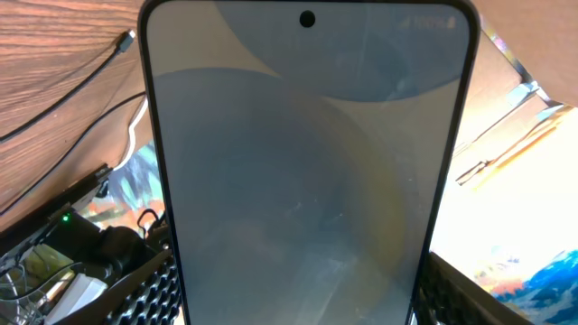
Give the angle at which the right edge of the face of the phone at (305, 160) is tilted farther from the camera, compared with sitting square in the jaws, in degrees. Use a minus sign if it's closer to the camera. -2
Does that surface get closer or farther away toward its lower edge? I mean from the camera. Farther away.
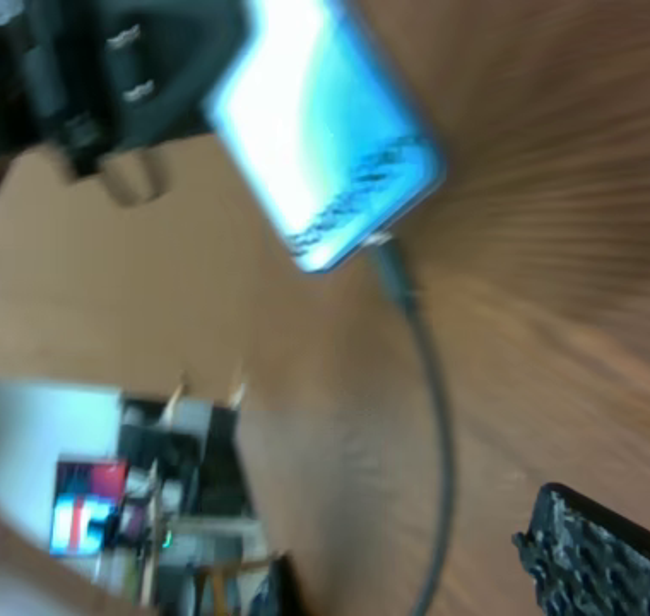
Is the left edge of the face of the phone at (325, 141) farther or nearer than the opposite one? Farther.
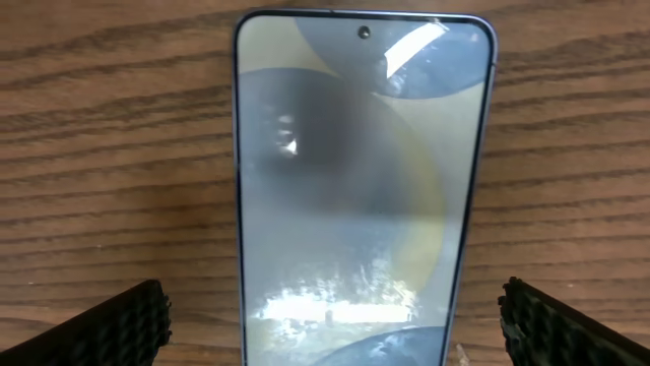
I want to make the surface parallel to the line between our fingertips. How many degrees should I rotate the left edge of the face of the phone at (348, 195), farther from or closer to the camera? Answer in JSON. {"turn": "closer", "degrees": 1}
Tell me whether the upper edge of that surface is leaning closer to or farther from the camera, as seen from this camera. Closer.
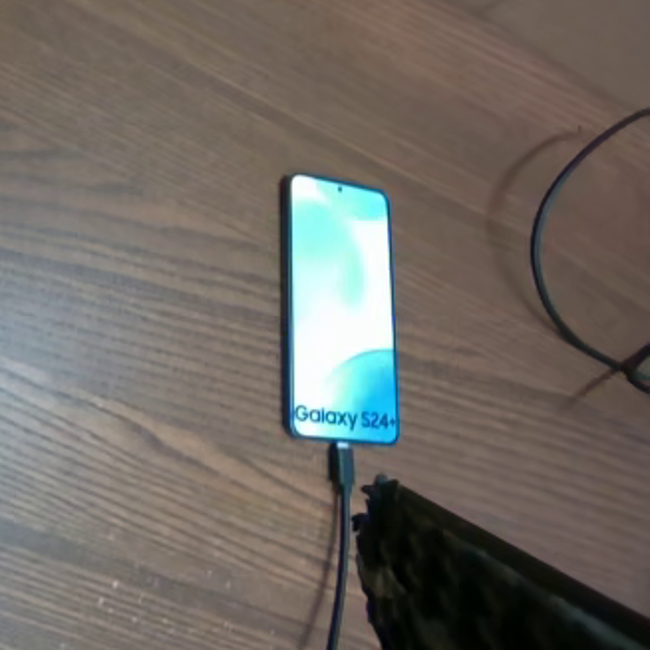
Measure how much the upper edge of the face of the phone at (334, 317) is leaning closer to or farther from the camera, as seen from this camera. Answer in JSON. {"direction": "farther", "degrees": 12}
